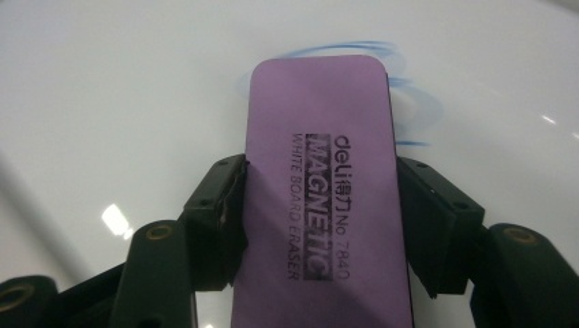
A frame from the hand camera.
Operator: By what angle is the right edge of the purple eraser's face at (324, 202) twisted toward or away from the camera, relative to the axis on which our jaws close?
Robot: 7 degrees toward
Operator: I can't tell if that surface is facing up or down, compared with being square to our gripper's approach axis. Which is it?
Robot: Up
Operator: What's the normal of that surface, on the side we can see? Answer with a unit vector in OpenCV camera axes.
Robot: (-0.10, -0.27, -0.96)
